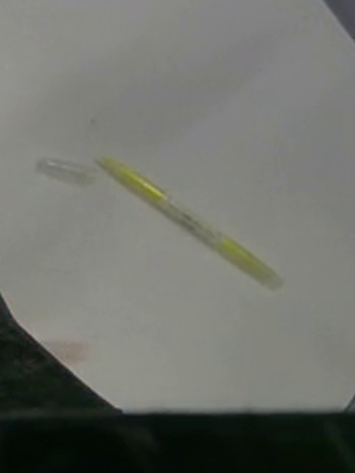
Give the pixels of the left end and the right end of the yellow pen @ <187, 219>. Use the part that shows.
<99, 157> and <280, 285>
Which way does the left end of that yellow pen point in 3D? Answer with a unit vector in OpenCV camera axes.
(-0.73, -0.53, -0.43)
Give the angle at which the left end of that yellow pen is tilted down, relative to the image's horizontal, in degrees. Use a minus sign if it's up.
-35
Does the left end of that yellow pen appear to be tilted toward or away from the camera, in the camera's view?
toward
